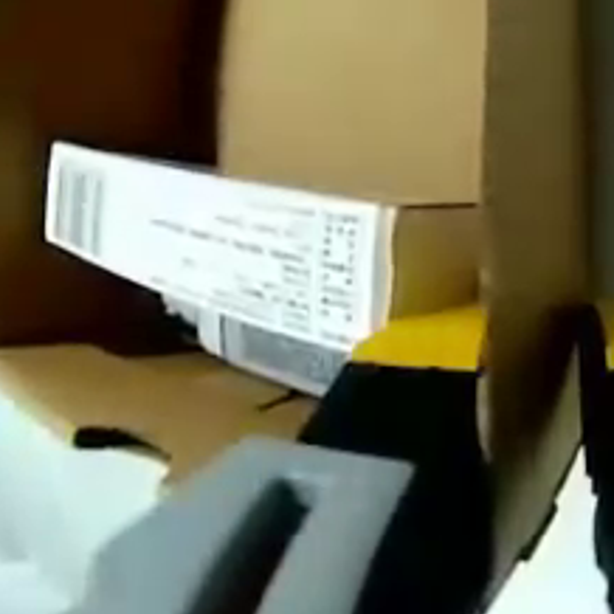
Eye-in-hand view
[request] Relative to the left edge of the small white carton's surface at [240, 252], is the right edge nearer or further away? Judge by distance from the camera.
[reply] nearer
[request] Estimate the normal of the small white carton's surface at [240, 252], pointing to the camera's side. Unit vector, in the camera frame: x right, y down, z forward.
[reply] [-0.57, 0.15, -0.80]
